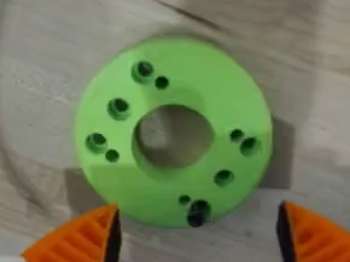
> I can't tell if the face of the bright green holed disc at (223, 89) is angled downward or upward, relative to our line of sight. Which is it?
Downward
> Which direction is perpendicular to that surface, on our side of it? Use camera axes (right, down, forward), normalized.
[0.00, 0.32, -0.95]
